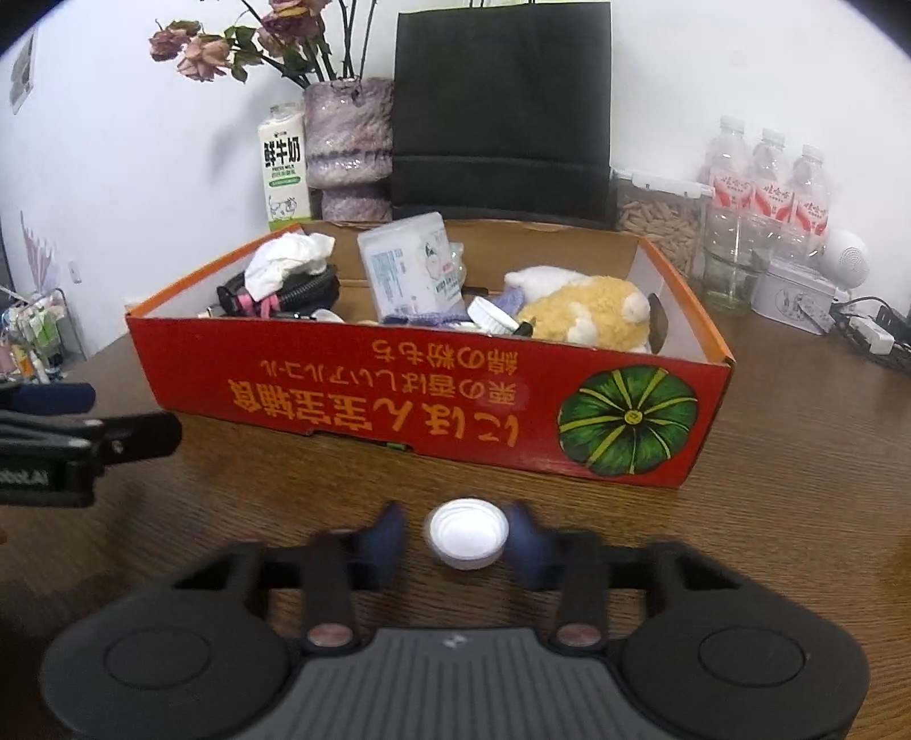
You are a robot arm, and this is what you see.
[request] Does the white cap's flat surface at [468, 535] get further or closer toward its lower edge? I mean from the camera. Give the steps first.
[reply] Normal (right, down, forward): [-0.08, -0.51, -0.85]
Result: closer
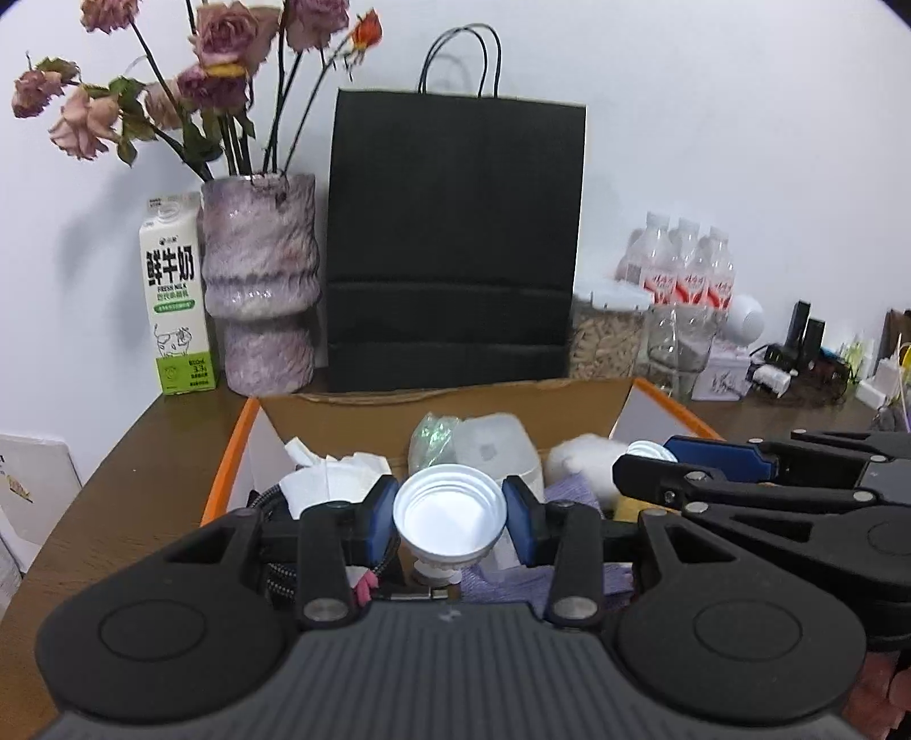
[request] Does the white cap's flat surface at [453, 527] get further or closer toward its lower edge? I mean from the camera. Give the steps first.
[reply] Normal (right, down, forward): [0.02, -0.67, -0.75]
Result: closer
